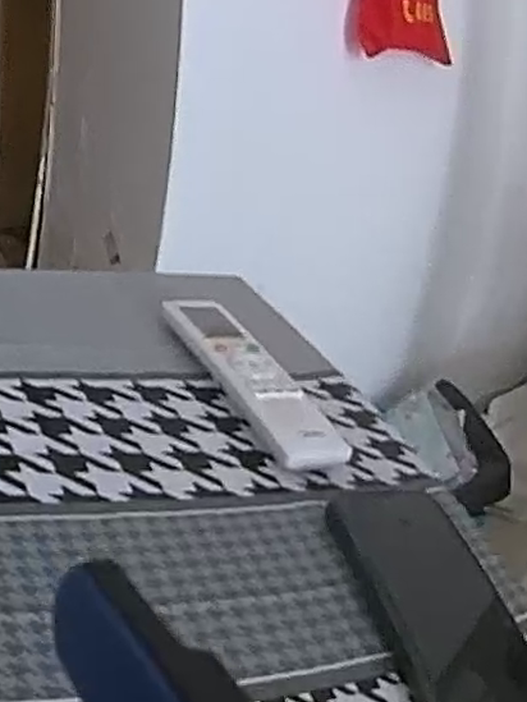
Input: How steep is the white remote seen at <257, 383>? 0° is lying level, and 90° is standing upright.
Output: 0 deg
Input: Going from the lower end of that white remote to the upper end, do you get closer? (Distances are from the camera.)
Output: No
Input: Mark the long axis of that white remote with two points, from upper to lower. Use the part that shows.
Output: <174, 293> and <334, 477>
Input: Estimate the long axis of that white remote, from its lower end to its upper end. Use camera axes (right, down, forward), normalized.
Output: (-0.50, -0.47, 0.73)
